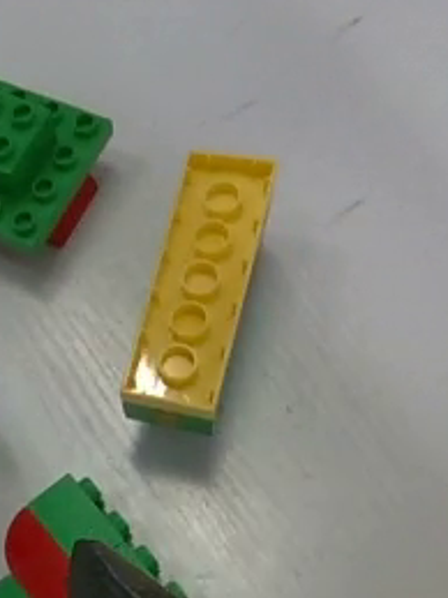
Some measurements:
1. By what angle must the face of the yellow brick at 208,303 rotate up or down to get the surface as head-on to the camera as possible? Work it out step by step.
Normal (right, down, forward): [-0.02, -0.42, -0.91]
Result: Turn it 24° down
